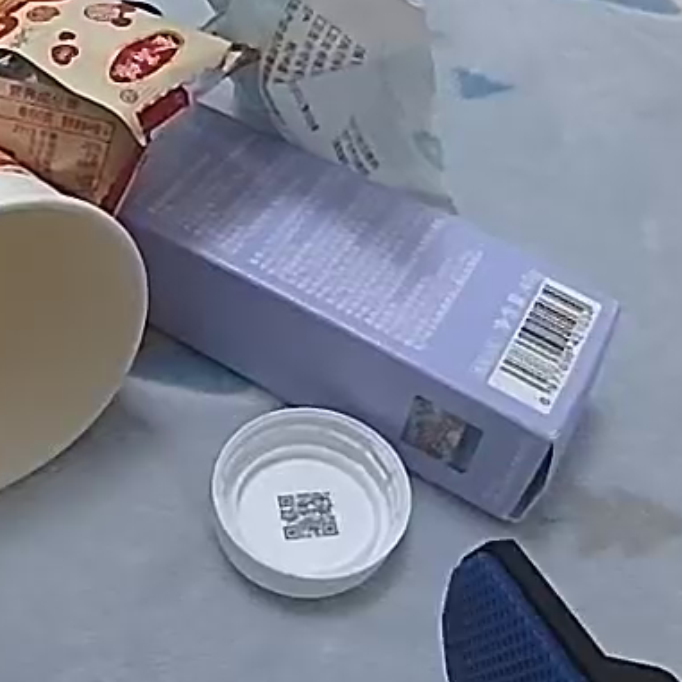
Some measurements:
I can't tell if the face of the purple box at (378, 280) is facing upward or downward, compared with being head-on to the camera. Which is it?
up
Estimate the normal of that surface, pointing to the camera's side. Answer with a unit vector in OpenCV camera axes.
[0.16, -0.62, -0.77]
